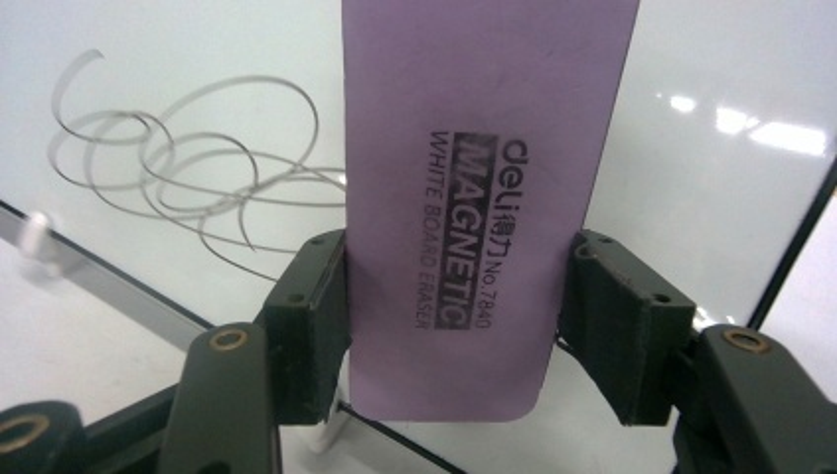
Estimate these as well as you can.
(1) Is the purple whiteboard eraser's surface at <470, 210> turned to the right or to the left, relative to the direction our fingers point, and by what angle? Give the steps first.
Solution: Normal (right, down, forward): (0.01, 0.31, -0.95)
Fingers: (-0.01, -0.31, 0.95)
Result: 0 deg
